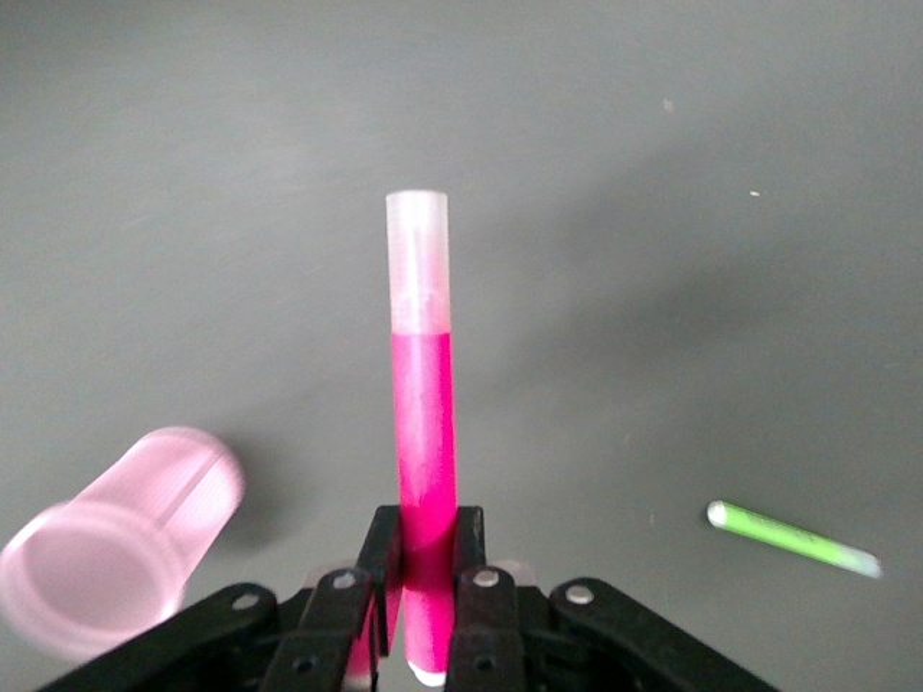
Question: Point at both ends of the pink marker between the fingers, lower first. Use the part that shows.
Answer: column 431, row 682 and column 416, row 192

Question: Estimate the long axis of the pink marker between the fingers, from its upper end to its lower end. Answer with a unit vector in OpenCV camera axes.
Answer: x=0.02, y=1.00, z=0.09

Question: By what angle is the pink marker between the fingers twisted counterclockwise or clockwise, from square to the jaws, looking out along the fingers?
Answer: 0 degrees.

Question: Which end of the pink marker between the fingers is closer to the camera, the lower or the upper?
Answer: The upper end.

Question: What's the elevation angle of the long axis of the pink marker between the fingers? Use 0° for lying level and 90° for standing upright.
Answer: 12 degrees.

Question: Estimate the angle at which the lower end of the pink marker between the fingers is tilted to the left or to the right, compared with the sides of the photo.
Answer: 2 degrees to the right.

